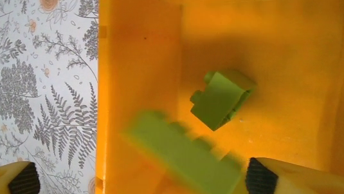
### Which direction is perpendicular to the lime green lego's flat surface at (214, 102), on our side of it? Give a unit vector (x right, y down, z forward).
x=-0.50, y=0.14, z=-0.86

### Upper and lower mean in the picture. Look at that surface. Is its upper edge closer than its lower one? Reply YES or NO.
YES

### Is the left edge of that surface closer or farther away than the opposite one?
Farther away

